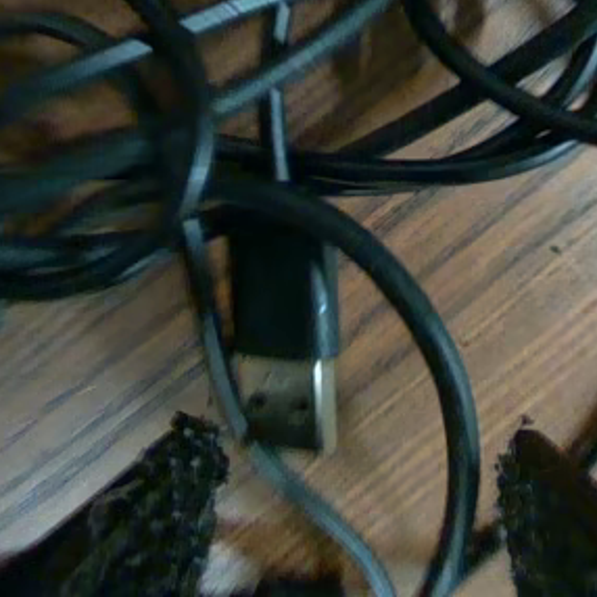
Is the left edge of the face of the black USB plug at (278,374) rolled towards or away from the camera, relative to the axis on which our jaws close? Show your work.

Normal (right, down, forward): x=-0.29, y=0.38, z=-0.88
Line between the fingertips: x=0.99, y=0.02, z=-0.11
Result: Away

